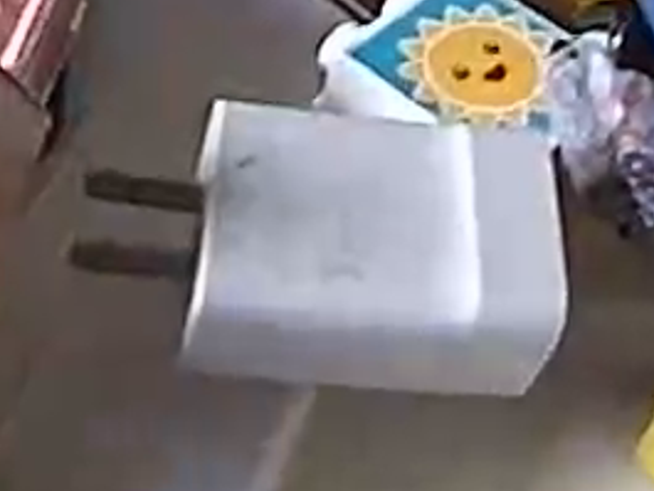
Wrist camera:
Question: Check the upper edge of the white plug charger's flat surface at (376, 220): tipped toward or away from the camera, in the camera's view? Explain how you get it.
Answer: Normal (right, down, forward): x=0.19, y=-0.57, z=-0.80
Result: away

